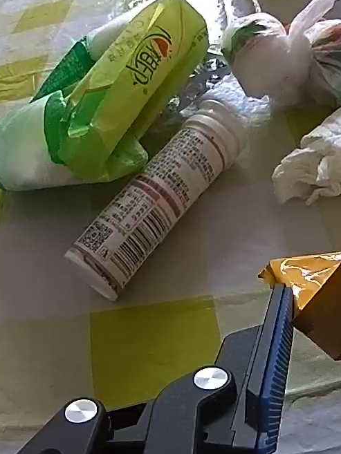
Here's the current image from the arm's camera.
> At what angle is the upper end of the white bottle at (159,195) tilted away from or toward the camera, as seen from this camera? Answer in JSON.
{"direction": "away", "degrees": 25}
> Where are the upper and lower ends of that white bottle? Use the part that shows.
(236,112) and (86,282)
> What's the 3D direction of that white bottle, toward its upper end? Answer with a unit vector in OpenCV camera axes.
[0.60, -0.72, 0.36]
